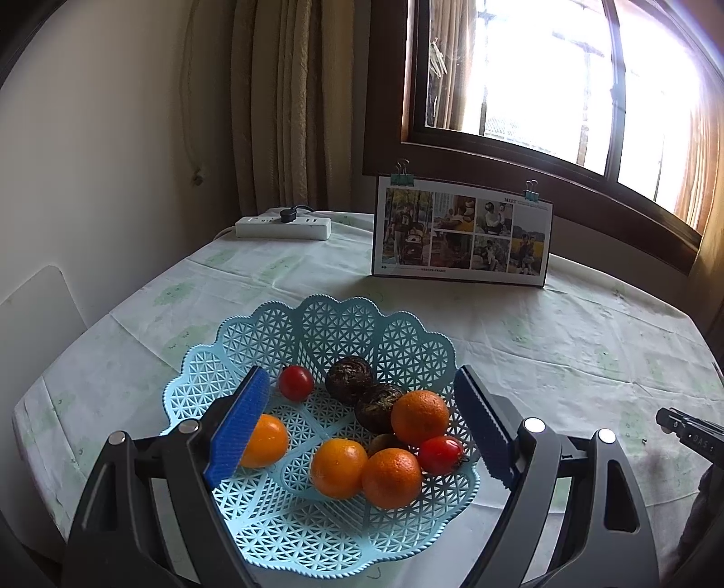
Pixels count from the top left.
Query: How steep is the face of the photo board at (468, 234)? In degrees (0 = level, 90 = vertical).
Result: 72°
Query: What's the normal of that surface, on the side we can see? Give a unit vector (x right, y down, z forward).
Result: (0.00, 0.28, -0.96)
